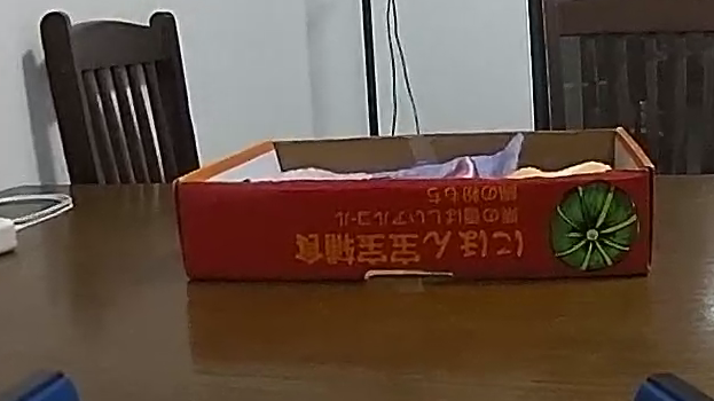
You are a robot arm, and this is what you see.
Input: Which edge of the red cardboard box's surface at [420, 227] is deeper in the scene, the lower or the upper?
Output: lower
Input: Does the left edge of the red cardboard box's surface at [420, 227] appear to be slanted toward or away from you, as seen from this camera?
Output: away
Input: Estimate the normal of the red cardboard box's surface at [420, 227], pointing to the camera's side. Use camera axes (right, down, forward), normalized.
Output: x=-0.21, y=0.24, z=-0.95
